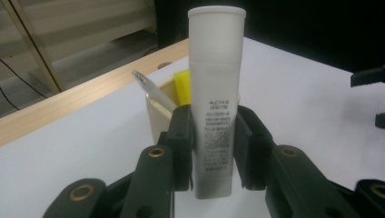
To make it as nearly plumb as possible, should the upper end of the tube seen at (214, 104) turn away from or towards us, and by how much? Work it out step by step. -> Ends: upper (218, 6); lower (211, 199)
Axis, lower to upper (right, down, forward): x=0.00, y=-0.96, z=-0.27
Up: x=0.02, y=-0.73, z=-0.68
Result: turn it towards us by 27°
